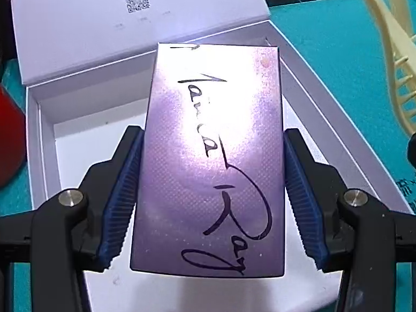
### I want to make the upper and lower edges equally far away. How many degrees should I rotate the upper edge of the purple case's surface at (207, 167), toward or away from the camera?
turn it 12° toward the camera

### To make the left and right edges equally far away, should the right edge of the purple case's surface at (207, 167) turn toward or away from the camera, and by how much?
turn it 1° toward the camera

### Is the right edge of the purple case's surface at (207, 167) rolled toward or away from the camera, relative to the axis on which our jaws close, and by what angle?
0°

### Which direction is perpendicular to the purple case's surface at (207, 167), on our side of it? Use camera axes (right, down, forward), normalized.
(0.01, -0.25, -0.97)

